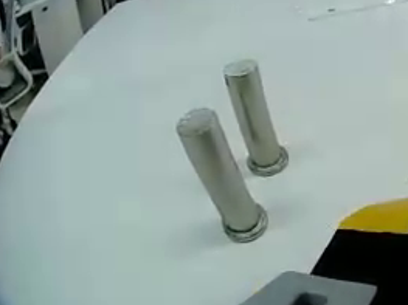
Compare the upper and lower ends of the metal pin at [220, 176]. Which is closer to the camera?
upper
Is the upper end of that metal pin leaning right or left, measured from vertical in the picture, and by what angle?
left by 27 degrees
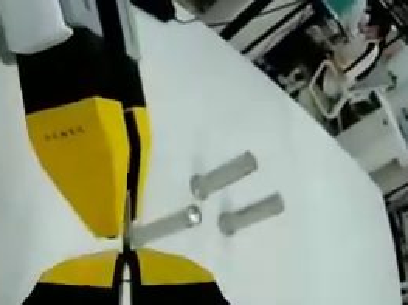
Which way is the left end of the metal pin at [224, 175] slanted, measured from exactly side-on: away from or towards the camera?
away
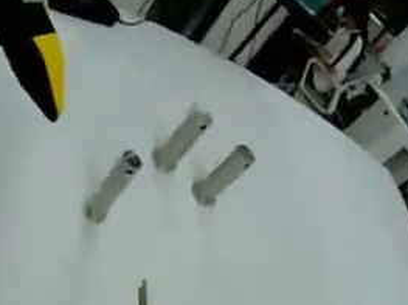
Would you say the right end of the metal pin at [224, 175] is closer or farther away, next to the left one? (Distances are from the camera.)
closer
